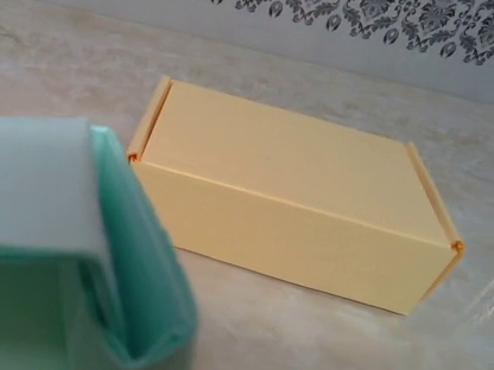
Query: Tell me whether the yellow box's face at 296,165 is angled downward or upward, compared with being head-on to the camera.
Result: Up.
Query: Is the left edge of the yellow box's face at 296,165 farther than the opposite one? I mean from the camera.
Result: No.
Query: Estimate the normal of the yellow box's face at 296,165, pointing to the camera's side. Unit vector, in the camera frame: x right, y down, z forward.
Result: x=0.32, y=-0.80, z=-0.50
